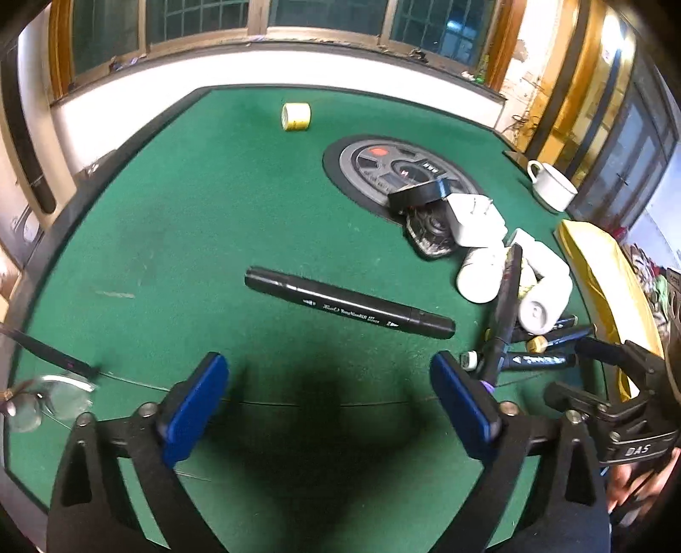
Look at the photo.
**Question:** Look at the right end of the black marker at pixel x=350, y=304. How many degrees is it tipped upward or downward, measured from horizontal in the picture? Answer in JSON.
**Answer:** {"direction": "down", "degrees": 15}

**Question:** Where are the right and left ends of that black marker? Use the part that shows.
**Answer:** x=455, y=332 and x=244, y=274

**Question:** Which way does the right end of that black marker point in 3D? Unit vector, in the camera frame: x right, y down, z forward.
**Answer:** [0.96, 0.27, -0.01]

